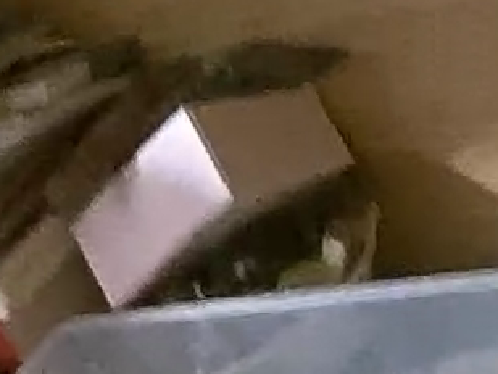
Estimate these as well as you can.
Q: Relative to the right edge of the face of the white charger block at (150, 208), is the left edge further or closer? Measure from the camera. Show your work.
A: Normal (right, down, forward): [-0.57, 0.23, -0.79]
Result: further
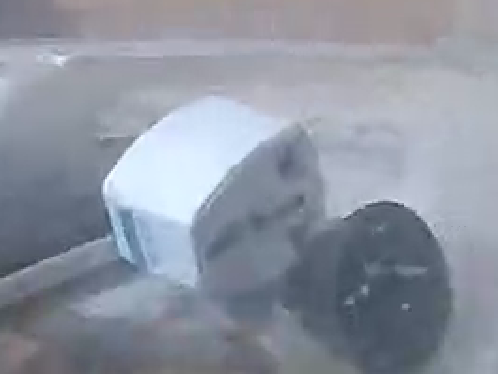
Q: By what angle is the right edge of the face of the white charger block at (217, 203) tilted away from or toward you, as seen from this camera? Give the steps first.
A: Normal (right, down, forward): [-0.06, 0.42, -0.91]
Result: 5° toward
